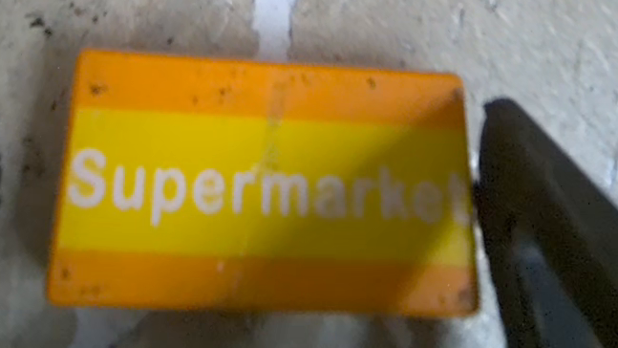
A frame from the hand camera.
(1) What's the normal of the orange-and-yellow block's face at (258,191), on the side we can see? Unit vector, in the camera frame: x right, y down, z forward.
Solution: [0.19, 0.09, -0.98]
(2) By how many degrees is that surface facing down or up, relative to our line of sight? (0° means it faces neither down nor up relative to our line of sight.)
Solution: Down by 6 degrees.
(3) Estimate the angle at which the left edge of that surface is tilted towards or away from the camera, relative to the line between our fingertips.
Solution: Towards by 5 degrees.
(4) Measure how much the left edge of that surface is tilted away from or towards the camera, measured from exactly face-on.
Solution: Towards by 7 degrees.
